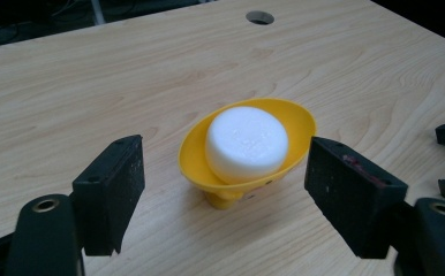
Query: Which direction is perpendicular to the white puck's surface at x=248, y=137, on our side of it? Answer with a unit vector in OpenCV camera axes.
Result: x=0.12, y=-0.60, z=-0.79
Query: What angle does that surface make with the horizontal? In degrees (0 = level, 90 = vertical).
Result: 0 degrees
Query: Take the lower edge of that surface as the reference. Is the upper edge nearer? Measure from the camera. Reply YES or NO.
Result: NO
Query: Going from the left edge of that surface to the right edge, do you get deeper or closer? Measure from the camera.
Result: deeper
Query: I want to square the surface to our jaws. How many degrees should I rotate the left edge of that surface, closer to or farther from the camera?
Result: turn it 3 degrees farther from the camera
